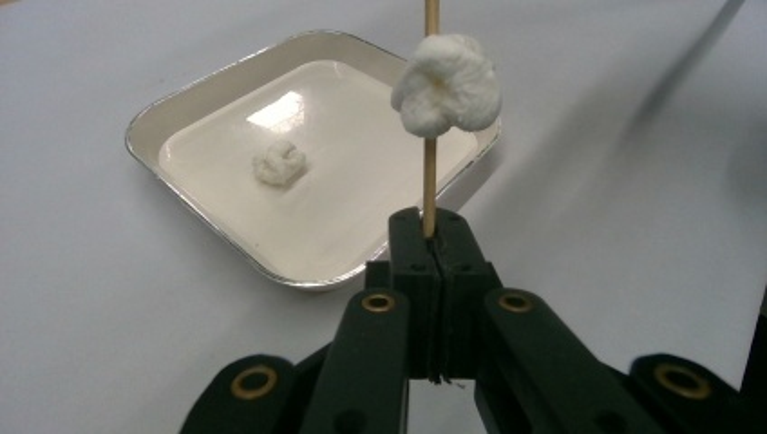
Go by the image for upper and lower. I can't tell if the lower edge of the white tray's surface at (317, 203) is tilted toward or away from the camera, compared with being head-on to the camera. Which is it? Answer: toward the camera
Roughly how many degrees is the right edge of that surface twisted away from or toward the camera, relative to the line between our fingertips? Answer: 2 deg away from the camera
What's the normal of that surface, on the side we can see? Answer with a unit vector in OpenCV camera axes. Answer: [0.04, -0.61, -0.79]
